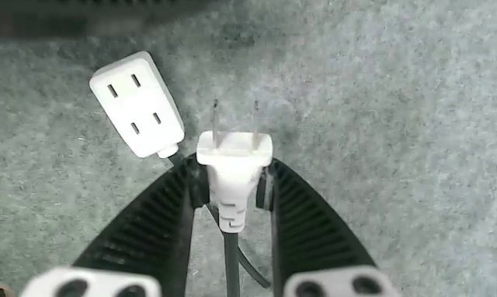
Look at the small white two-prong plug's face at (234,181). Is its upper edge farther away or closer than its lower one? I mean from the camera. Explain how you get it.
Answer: Normal (right, down, forward): [0.03, 0.59, -0.81]
Result: Closer.
